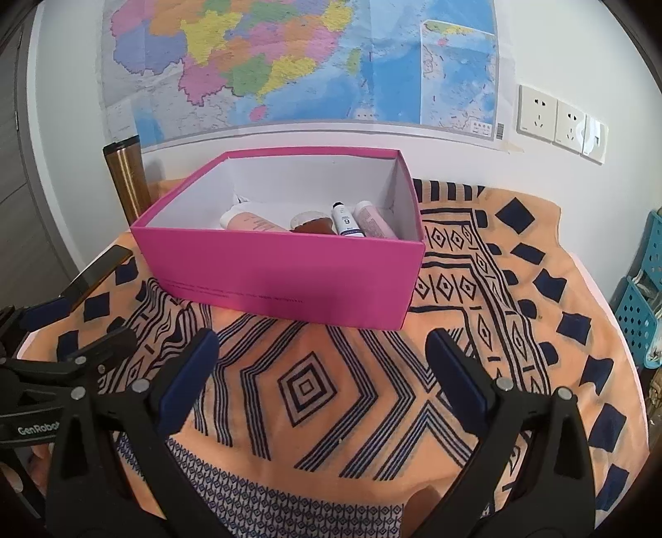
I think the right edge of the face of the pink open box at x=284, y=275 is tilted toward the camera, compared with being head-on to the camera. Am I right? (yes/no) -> Yes
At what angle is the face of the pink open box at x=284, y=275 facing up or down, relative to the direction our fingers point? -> Down by 26°
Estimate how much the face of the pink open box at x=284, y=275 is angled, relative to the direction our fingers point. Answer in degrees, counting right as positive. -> -12
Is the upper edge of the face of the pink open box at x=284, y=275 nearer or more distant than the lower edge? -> Nearer
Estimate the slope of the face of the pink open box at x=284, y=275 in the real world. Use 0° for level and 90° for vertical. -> 88°
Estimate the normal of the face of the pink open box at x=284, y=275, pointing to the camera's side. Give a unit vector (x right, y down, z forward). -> x=-0.16, y=0.67, z=-0.73
